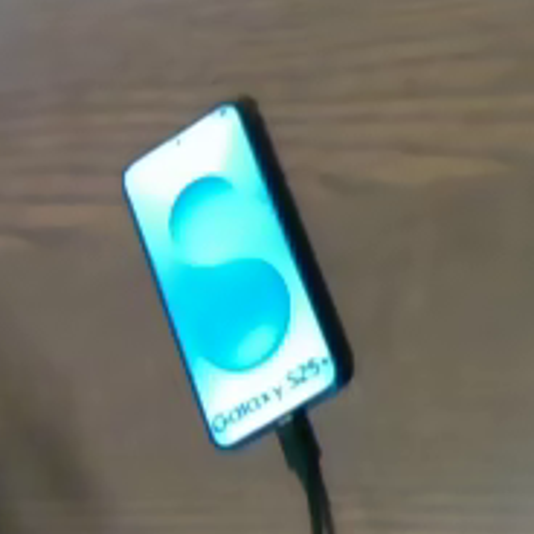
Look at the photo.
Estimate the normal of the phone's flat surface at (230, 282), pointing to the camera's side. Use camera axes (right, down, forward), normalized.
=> x=-0.68, y=-0.16, z=-0.71
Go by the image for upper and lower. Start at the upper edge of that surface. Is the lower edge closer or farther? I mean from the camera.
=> closer
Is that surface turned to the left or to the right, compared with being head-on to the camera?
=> left
